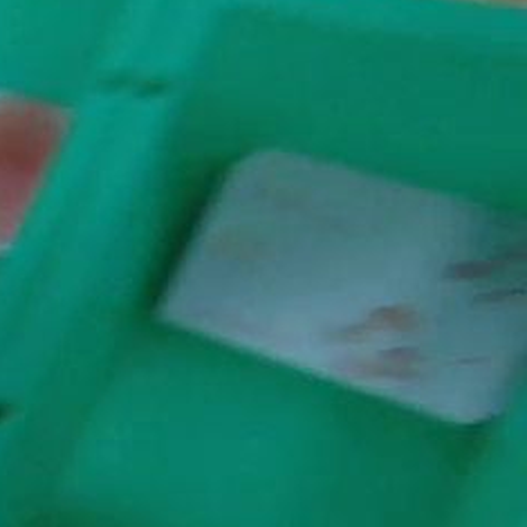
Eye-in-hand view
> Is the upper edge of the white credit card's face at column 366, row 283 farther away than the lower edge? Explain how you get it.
Normal (right, down, forward): x=0.08, y=-0.33, z=-0.94
Result: Yes
